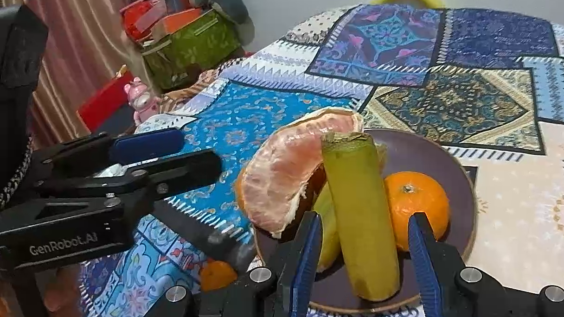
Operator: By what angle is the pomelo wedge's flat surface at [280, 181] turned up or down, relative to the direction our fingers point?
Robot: Up by 19°
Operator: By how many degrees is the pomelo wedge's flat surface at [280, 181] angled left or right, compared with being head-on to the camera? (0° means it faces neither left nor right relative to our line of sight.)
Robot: Left by 8°
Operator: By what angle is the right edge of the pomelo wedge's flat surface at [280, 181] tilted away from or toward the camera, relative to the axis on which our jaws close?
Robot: Away from the camera by 8°
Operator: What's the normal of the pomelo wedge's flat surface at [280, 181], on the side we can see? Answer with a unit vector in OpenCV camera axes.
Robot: x=-0.13, y=-0.06, z=-0.99
